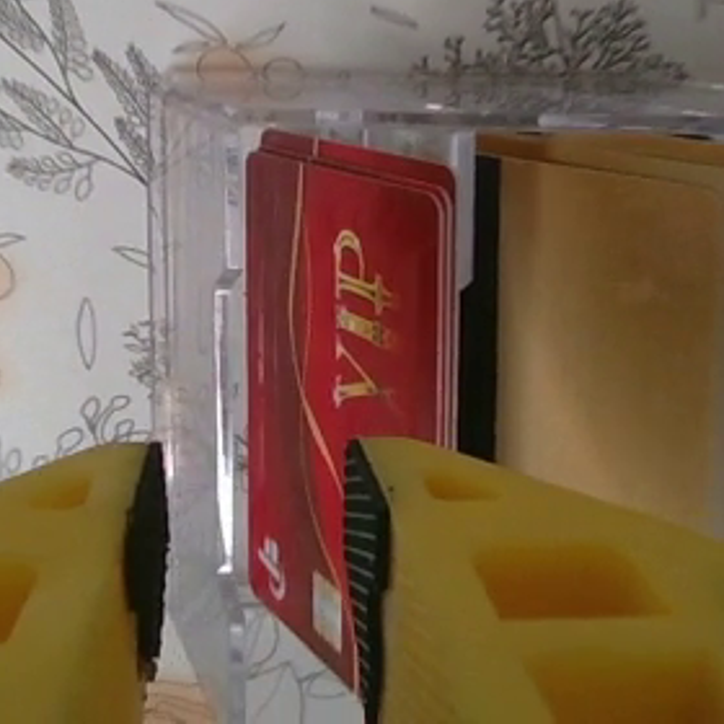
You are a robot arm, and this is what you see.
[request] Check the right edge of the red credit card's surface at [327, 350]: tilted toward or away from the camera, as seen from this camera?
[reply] Toward the camera.
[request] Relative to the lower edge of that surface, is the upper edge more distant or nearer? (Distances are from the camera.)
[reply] Nearer.
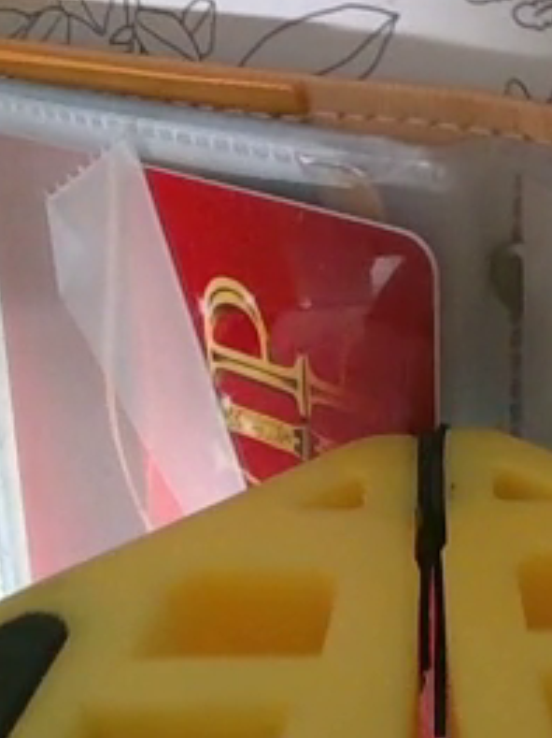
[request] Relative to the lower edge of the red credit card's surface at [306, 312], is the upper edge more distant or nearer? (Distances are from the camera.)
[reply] Nearer.
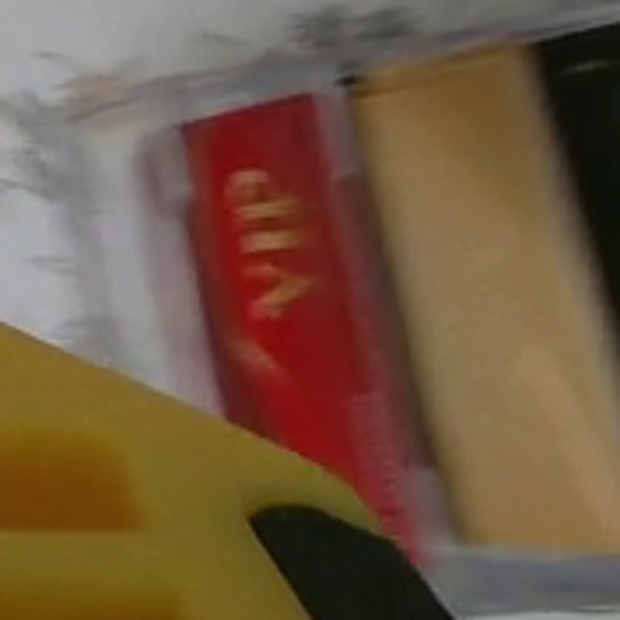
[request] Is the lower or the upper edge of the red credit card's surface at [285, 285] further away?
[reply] The lower edge.
